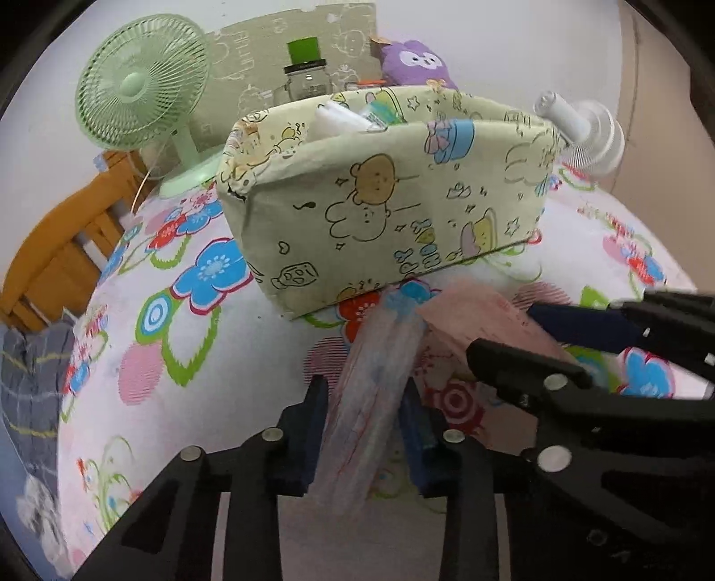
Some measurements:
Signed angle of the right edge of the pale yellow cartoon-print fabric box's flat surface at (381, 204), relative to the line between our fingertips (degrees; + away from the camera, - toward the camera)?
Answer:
21
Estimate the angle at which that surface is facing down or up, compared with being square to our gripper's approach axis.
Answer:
37° down.
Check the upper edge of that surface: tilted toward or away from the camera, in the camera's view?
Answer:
Toward.
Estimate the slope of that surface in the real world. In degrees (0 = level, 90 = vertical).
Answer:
88°.
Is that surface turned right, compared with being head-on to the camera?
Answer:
Yes.
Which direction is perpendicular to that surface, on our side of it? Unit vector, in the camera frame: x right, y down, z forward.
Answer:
[0.36, 0.69, -0.62]
